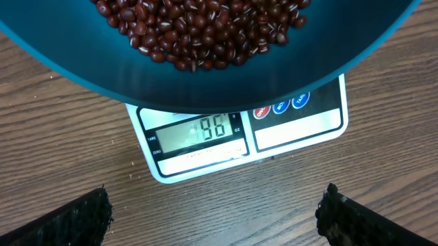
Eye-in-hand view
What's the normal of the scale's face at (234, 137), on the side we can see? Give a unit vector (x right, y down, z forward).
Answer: [0.08, 0.24, -0.97]
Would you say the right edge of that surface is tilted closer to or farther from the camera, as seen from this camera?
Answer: Farther from the camera
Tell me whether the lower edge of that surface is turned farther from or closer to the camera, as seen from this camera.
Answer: Farther from the camera
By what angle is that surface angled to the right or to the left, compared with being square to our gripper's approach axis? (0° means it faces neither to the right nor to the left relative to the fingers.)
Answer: To the right by 5°
